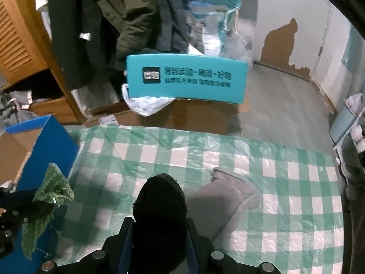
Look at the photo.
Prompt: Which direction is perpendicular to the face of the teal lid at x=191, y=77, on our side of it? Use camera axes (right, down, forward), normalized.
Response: [-0.04, 0.52, -0.85]

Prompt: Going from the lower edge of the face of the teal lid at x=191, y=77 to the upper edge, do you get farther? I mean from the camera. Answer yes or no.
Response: No.

